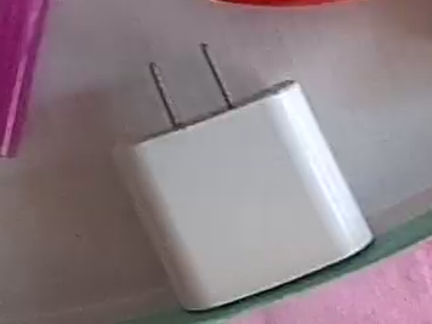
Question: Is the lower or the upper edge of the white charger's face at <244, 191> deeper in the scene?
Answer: lower

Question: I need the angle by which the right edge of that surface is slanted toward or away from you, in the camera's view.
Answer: 3 deg away

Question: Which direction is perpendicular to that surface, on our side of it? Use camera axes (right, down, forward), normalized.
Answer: (0.02, 0.13, -0.99)

